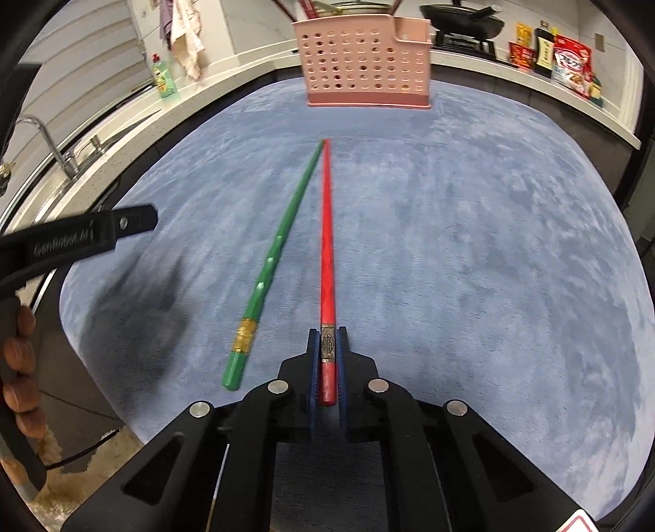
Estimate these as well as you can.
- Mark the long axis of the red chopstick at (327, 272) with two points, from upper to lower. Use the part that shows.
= (327, 138) and (328, 405)
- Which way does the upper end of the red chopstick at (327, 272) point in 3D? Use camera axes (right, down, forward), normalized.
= (0.00, -0.80, 0.60)
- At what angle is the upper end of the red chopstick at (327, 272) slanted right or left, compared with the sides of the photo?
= 0 deg.
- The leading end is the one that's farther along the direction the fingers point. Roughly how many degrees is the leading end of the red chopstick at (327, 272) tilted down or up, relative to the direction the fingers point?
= 41 deg up.
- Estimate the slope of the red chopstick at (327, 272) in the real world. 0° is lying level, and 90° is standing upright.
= 1 deg.
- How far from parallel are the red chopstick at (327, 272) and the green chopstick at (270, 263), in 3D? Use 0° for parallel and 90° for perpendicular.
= 11 deg.
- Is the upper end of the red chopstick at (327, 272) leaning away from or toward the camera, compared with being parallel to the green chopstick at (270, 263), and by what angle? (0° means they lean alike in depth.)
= 3 deg away.
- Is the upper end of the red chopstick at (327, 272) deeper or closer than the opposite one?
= Deeper.
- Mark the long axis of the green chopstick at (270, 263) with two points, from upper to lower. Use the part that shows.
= (323, 140) and (228, 389)
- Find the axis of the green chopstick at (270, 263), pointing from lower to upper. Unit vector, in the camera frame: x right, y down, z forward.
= (0.19, -0.81, 0.56)
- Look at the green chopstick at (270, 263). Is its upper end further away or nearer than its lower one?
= Further away.
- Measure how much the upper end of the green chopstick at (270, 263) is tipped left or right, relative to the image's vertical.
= 21 deg right.
